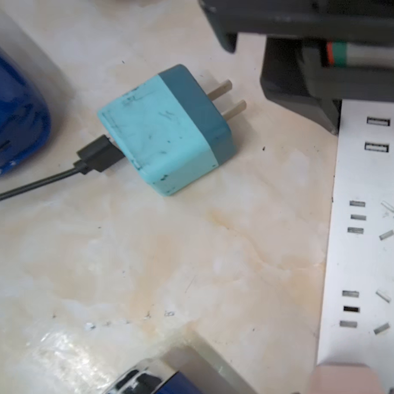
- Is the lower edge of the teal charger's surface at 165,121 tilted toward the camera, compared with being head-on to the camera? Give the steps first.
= Normal (right, down, forward): (-0.26, -0.30, -0.92)
Result: yes
